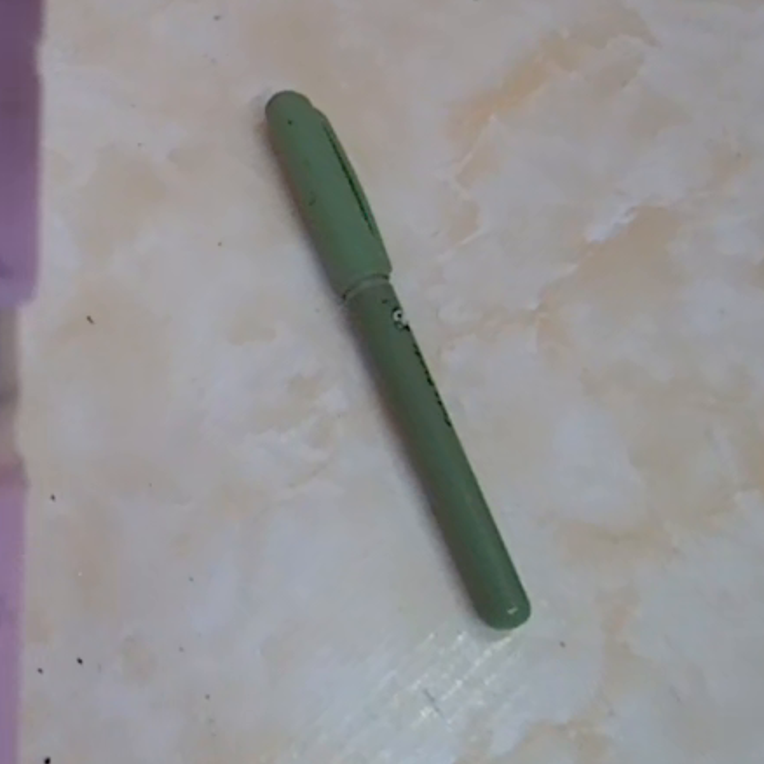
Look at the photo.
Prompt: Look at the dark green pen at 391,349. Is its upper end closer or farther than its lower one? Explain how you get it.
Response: Ends: upper 282,91; lower 509,629
Axis, lower to upper (right, down, forward): (-0.35, -0.88, 0.33)
Result: farther

